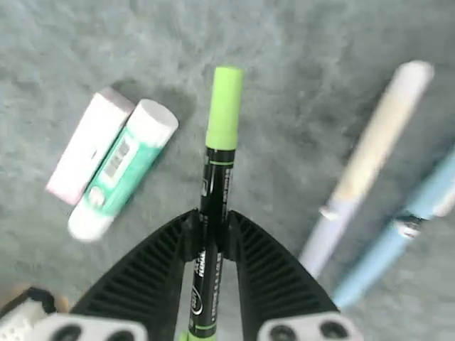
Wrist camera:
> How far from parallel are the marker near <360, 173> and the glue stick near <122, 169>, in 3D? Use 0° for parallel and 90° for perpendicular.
17 degrees
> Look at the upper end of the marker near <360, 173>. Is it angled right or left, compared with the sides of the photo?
right
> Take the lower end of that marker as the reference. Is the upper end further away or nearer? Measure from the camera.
nearer
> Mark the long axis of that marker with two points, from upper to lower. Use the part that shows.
<421, 60> and <306, 272>
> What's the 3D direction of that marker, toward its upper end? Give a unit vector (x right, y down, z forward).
[0.29, -0.86, -0.42]
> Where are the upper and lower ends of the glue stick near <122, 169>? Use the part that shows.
<160, 104> and <80, 240>
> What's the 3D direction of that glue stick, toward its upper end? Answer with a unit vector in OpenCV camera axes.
[0.55, -0.74, -0.38]
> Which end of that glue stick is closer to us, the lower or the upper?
upper
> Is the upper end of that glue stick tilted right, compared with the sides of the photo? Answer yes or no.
yes
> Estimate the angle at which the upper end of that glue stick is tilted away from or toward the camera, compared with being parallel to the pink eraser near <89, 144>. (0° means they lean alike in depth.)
0 degrees
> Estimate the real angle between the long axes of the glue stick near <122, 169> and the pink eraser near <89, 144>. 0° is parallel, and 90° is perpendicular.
2 degrees
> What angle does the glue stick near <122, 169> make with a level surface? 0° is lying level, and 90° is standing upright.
1 degree
